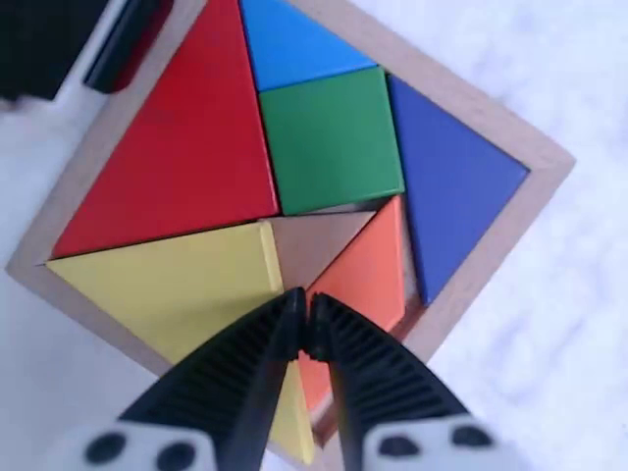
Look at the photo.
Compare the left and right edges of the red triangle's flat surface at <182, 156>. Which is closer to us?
the right edge

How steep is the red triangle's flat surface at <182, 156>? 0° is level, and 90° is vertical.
5 deg

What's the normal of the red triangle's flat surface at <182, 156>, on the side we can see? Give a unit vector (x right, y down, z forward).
x=-0.11, y=0.14, z=-0.98

